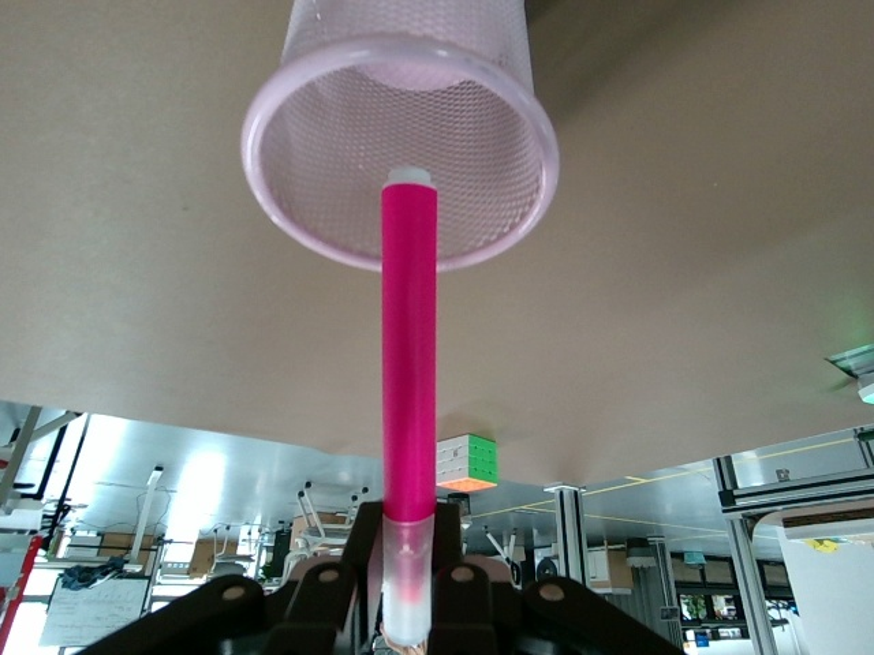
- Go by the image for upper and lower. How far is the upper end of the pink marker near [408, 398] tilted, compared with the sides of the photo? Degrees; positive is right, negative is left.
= 0
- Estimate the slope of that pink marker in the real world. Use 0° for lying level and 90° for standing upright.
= 56°
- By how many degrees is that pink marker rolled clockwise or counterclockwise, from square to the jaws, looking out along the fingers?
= clockwise by 2°
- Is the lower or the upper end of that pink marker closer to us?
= the upper end
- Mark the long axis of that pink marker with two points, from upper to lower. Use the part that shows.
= [408, 167] and [409, 654]
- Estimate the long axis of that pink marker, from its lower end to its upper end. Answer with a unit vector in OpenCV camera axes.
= [0.01, -0.99, -0.11]
